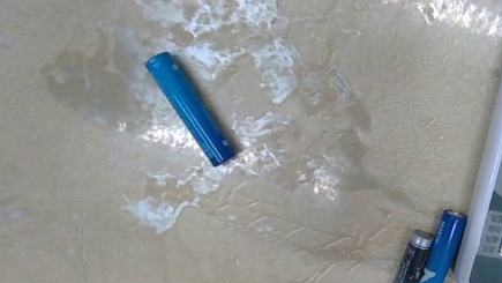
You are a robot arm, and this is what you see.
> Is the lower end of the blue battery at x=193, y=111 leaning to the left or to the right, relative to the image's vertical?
To the right.
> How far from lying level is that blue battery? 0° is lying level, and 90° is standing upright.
1 degree.
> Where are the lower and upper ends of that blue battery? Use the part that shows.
x=226, y=161 and x=156, y=55
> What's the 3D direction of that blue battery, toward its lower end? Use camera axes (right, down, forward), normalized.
(0.52, 0.85, -0.03)
